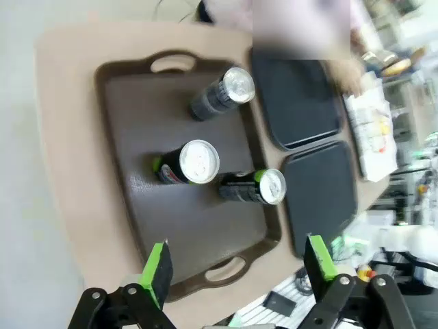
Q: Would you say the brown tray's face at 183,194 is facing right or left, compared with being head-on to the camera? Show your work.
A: Normal (right, down, forward): (0.53, -0.08, -0.84)
Result: Right
